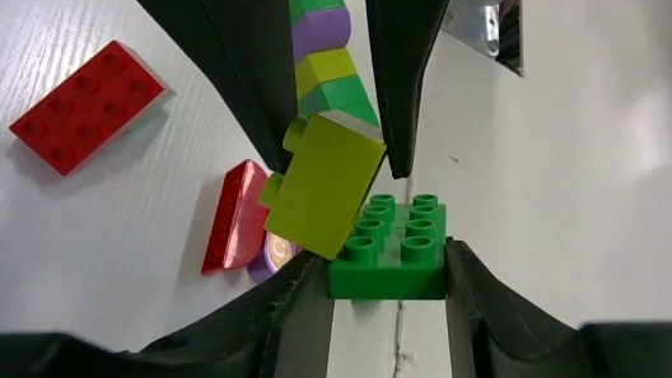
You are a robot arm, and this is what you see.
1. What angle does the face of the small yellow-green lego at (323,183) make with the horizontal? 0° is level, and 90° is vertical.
47°
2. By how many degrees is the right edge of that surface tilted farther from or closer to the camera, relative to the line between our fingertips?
3° closer
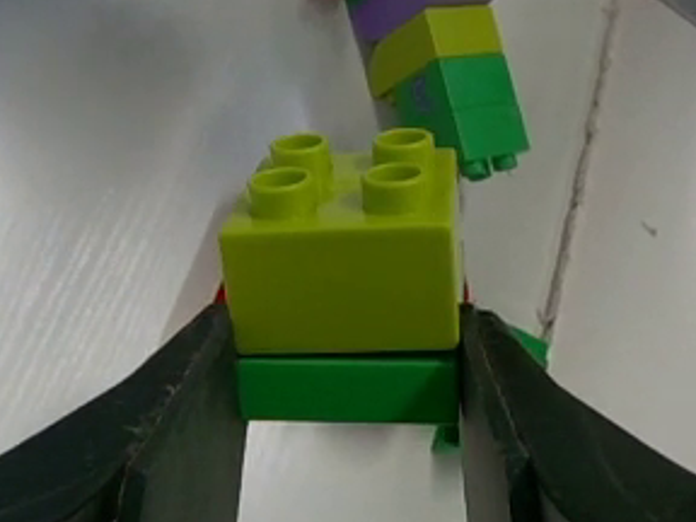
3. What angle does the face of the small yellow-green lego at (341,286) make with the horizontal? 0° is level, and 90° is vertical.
50°
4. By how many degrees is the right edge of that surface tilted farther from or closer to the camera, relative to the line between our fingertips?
4° closer
